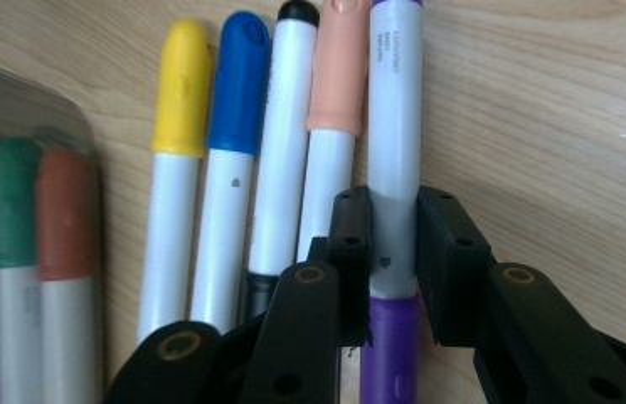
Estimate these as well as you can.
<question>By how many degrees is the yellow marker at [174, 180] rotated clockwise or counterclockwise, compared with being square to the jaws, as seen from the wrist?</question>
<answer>7° clockwise.</answer>
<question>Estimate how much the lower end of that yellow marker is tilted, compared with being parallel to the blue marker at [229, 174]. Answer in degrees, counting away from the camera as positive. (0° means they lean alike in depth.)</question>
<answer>0</answer>
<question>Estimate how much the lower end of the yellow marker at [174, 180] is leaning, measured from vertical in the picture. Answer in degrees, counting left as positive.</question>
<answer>6</answer>
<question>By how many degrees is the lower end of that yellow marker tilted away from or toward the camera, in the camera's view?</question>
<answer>3° away from the camera.</answer>
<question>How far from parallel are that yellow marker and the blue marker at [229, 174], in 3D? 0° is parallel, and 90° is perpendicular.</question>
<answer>1°.</answer>
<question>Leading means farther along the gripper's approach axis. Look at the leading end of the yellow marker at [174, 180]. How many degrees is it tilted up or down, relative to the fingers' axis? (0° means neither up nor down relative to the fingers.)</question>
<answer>74° up.</answer>
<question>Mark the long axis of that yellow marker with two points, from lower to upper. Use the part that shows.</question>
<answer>[157, 339] and [192, 21]</answer>
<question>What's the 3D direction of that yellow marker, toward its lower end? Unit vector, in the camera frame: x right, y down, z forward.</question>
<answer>x=-0.12, y=0.99, z=0.05</answer>
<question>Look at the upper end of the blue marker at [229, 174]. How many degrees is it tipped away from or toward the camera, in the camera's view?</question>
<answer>0°.</answer>
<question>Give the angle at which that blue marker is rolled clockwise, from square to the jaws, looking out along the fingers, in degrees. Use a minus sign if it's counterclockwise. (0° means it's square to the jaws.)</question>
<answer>7</answer>
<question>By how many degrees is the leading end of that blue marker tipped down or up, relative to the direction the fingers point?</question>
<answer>74° up.</answer>
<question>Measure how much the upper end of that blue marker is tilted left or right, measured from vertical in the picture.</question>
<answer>6° right.</answer>
